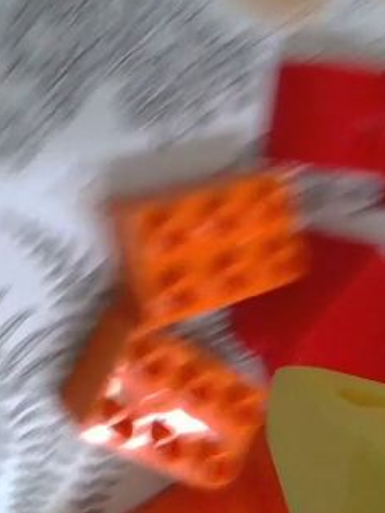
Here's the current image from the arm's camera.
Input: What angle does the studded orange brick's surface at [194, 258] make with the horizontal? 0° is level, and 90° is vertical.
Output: 1°
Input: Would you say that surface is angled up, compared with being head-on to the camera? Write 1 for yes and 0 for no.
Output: 0
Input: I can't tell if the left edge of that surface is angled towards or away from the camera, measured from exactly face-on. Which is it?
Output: towards the camera
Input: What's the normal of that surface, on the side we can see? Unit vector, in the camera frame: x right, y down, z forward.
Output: (0.51, 0.17, -0.84)
